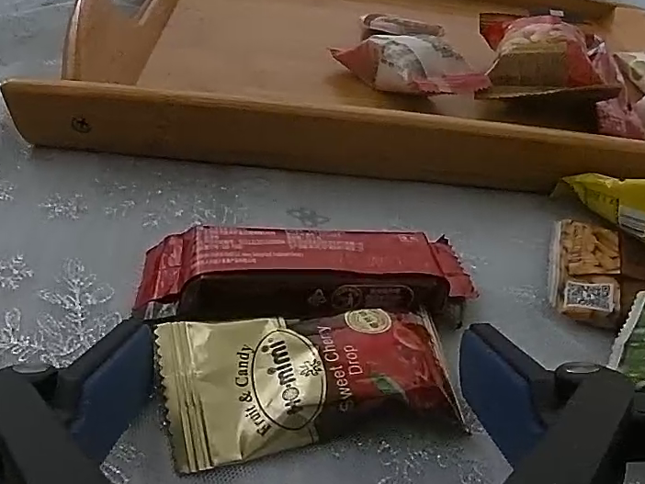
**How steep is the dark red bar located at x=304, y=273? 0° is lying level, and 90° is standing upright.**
2 degrees

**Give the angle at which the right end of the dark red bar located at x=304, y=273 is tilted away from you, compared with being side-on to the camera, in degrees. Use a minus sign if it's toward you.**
8

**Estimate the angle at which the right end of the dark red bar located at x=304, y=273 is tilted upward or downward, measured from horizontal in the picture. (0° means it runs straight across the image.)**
0 degrees

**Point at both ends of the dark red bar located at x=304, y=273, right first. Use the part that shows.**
x=476, y=272 and x=132, y=270

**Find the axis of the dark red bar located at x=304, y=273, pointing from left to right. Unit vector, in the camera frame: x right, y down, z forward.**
(0.99, 0.01, 0.15)

